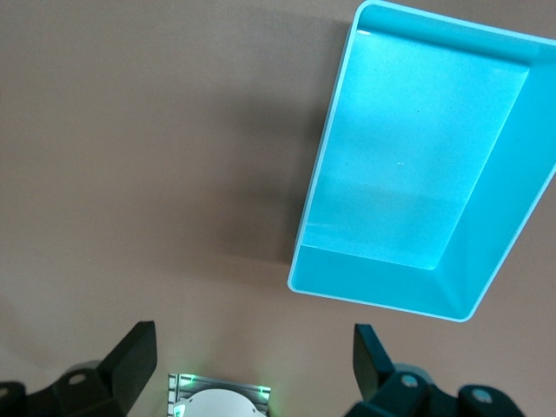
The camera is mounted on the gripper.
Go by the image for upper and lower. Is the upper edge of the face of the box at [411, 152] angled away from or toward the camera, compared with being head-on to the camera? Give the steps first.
Normal (right, down, forward): x=-0.05, y=0.41, z=-0.91
Result: Toward the camera
